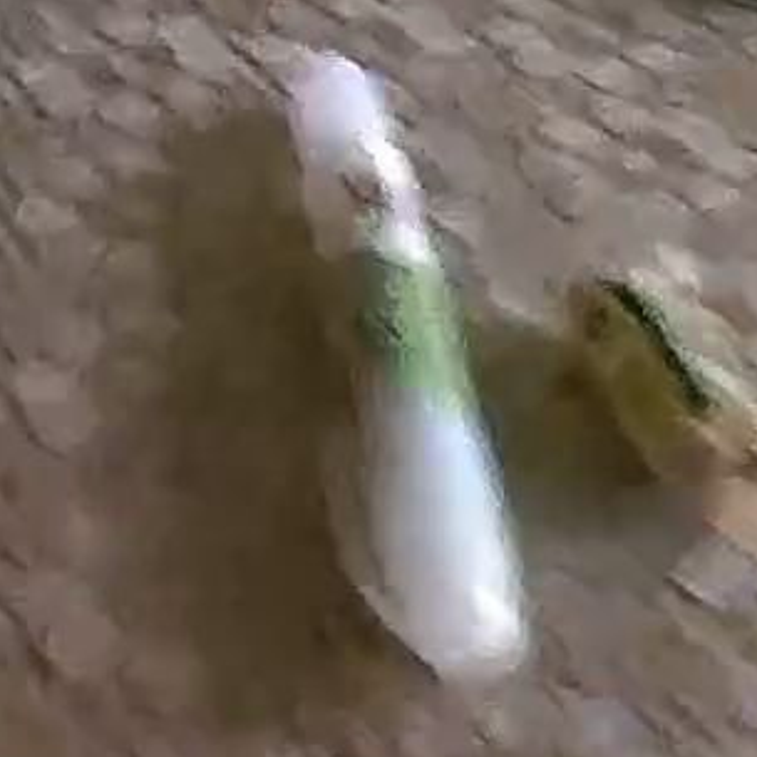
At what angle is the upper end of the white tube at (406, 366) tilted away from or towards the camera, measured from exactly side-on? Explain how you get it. Ends: upper (351, 47); lower (465, 685)
Axis, lower to upper (right, down, forward): [-0.12, -0.72, 0.68]
Result: away by 45 degrees
